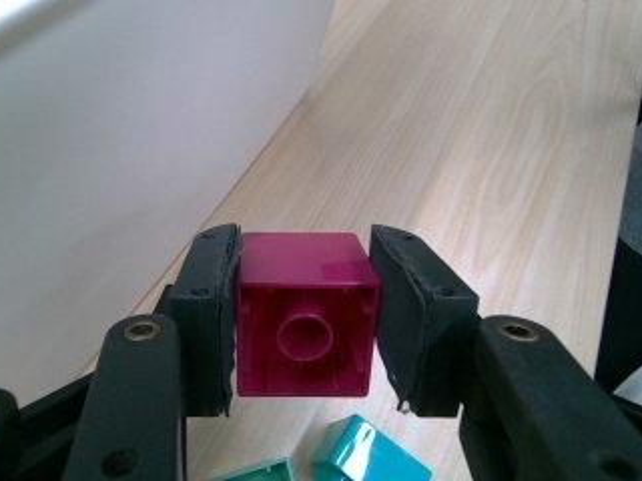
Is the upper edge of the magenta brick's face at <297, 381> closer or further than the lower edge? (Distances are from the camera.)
closer
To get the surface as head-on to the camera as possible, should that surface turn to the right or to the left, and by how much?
turn it to the left by 6°
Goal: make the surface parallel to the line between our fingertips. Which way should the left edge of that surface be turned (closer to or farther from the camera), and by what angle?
turn it farther from the camera by 2°
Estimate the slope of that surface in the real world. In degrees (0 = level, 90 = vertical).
40°
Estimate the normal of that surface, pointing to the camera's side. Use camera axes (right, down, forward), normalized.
[0.15, 0.20, -0.97]
